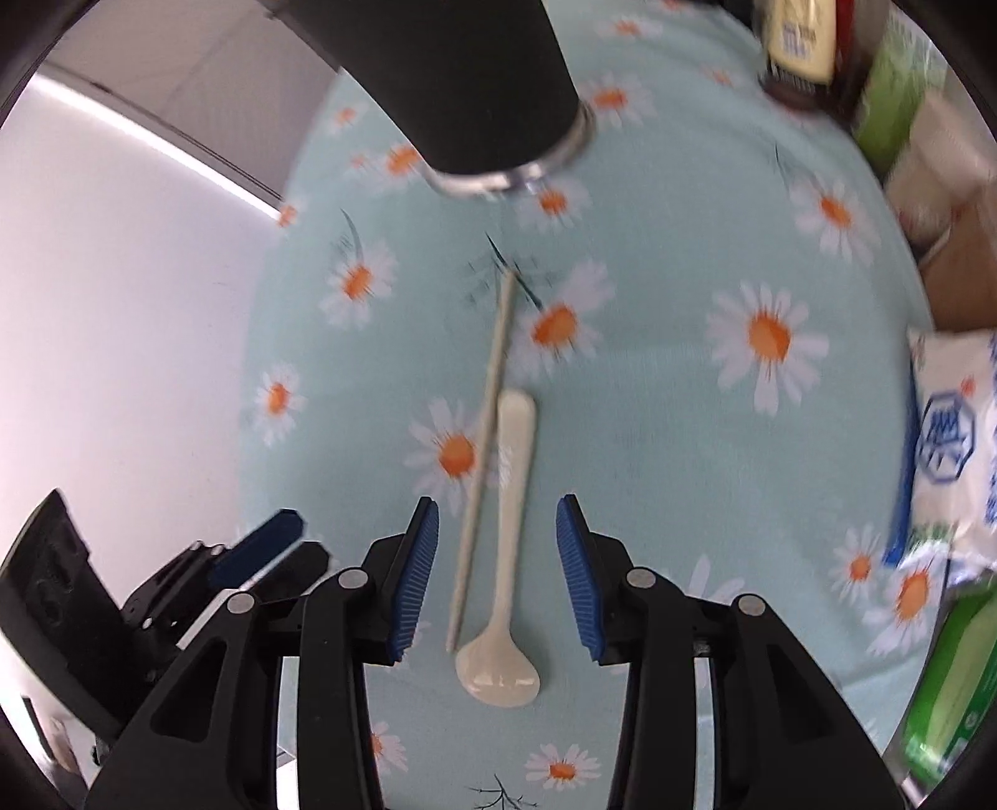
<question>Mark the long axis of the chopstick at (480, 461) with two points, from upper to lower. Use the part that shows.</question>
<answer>(511, 268) and (451, 652)</answer>
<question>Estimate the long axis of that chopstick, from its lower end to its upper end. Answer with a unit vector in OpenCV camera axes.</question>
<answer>[0.15, -0.98, 0.12]</answer>
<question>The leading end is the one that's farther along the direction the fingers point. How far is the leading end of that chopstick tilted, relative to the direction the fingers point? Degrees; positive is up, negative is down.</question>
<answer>70</answer>
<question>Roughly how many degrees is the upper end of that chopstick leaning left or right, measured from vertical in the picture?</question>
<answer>Right by 9°</answer>
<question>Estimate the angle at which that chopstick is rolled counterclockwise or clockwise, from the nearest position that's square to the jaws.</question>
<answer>Clockwise by 9°</answer>
